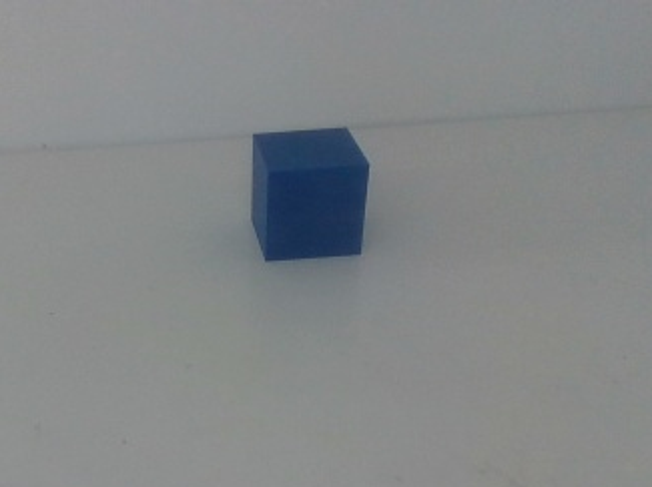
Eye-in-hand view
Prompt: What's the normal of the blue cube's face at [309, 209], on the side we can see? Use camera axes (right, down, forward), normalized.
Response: [0.19, 0.59, -0.79]

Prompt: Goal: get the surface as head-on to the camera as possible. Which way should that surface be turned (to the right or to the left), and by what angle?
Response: Turn it 12 deg to the left

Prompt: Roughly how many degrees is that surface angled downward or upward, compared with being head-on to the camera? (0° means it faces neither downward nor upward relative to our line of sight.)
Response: 35 deg downward

